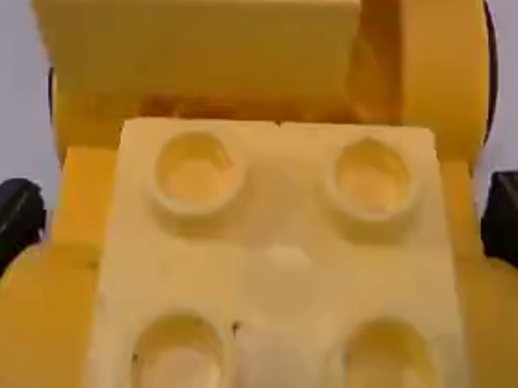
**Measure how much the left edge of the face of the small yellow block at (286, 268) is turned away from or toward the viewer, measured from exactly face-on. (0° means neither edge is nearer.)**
Toward by 2 degrees.

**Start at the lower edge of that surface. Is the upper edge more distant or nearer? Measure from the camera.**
More distant.

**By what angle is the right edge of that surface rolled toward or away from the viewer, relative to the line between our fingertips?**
Away by 1 degree.

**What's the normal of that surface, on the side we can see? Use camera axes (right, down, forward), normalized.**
(0.00, -0.39, -0.92)

